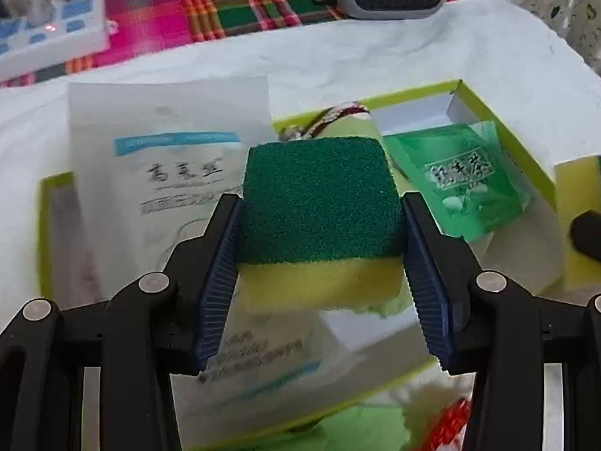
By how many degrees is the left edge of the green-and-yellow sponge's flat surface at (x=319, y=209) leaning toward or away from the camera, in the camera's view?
3° away from the camera.

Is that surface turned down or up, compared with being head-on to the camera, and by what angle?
38° up.

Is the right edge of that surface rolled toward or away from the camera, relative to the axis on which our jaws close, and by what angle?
3° toward the camera.

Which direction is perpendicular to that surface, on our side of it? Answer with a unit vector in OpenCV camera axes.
[-0.07, -0.59, -0.81]

